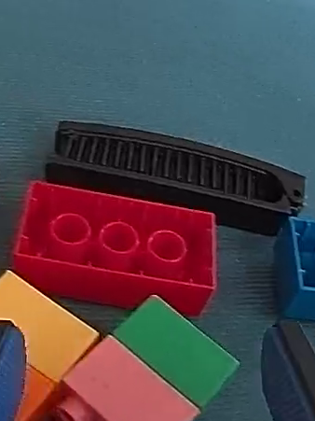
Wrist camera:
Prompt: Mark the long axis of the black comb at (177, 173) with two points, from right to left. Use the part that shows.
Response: (303, 205) and (51, 142)

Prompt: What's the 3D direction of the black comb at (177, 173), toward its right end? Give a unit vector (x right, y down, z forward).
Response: (0.97, 0.24, 0.08)

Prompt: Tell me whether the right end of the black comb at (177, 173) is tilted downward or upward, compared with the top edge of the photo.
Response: Downward.

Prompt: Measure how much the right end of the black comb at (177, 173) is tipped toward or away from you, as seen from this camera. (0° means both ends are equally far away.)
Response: Away from me by 6 deg.

